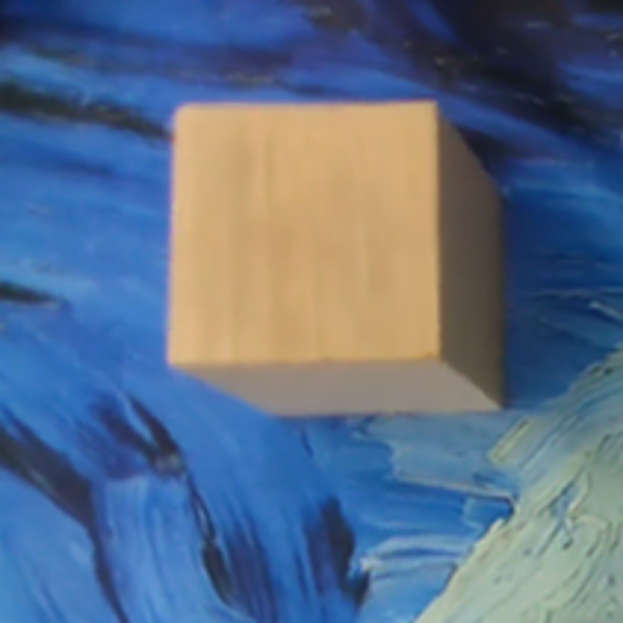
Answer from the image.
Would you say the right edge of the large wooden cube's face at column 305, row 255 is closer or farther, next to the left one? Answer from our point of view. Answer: closer
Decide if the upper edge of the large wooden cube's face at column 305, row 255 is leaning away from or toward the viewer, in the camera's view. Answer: away
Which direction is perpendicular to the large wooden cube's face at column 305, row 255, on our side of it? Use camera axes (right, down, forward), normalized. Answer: [-0.33, -0.25, -0.91]
